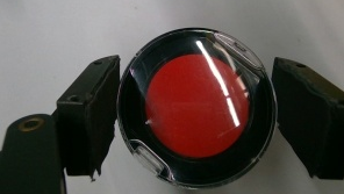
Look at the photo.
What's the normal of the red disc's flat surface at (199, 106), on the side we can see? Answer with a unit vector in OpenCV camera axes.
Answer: [-0.03, -0.15, -0.99]
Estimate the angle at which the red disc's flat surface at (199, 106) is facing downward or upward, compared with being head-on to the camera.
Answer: 6 degrees upward
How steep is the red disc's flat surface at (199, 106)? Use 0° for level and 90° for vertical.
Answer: 2 degrees
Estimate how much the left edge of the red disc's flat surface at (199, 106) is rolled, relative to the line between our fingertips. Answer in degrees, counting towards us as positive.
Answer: -3
